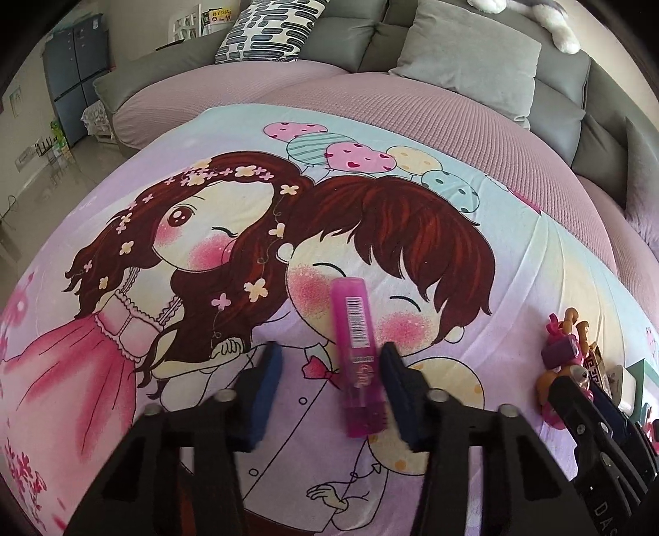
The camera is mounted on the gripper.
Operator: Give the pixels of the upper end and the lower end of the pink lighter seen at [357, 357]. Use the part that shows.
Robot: [346, 276] and [367, 438]
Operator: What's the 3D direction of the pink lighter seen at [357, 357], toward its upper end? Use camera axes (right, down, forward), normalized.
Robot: [-0.10, -0.86, 0.49]
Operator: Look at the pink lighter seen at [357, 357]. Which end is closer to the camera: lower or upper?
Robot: lower
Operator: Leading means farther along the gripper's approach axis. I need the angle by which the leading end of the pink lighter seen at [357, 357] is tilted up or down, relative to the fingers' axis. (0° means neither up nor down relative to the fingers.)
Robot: up by 48 degrees
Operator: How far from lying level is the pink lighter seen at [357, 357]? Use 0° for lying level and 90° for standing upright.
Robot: 2 degrees
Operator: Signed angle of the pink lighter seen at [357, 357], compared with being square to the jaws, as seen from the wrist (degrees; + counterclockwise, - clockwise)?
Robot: 7
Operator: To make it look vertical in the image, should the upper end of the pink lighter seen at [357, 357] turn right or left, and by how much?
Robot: turn it right by 7 degrees
